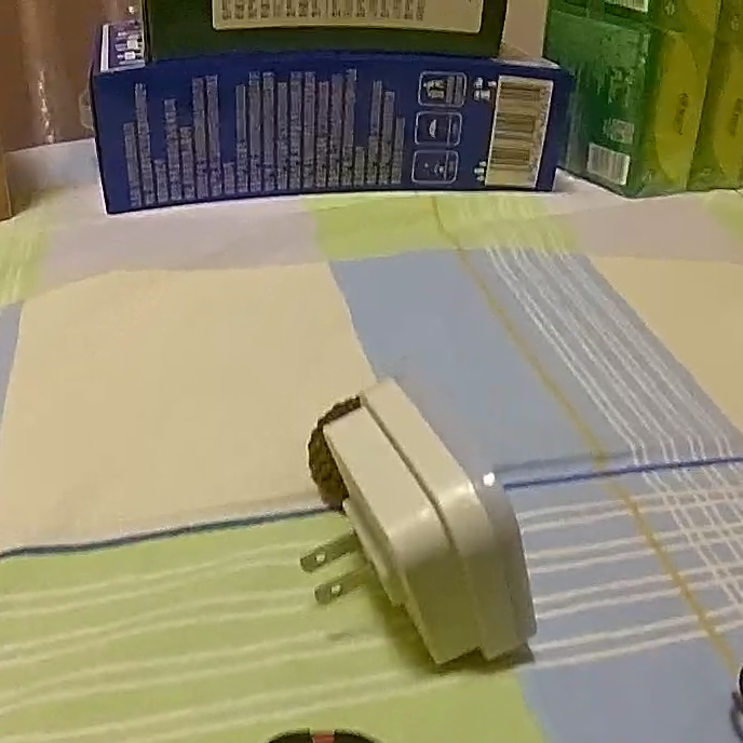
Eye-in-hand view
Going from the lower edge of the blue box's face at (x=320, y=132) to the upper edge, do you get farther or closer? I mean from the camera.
Closer
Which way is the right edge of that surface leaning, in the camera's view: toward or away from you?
Away
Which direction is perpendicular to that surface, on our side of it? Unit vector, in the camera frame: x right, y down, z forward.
(0.28, 0.52, -0.81)
